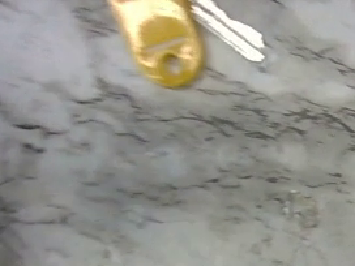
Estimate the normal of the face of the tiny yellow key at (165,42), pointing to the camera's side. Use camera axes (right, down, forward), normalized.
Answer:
x=-0.43, y=0.13, z=-0.90
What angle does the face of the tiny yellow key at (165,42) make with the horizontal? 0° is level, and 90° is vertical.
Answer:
9 degrees
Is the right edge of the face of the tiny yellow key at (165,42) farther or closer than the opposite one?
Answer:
closer
